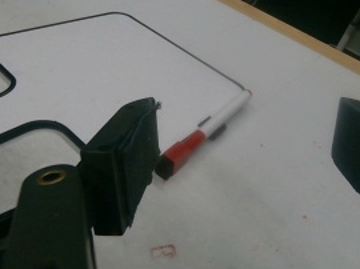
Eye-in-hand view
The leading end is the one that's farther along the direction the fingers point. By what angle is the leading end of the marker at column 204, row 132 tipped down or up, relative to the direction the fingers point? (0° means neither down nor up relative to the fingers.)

12 degrees up

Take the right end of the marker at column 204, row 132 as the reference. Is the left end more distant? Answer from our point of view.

no

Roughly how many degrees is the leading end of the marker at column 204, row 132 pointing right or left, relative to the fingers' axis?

31 degrees right

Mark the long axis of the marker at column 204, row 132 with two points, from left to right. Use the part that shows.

column 156, row 173 and column 250, row 93

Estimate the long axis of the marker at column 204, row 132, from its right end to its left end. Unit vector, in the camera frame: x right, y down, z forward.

x=-0.61, y=0.48, z=-0.63

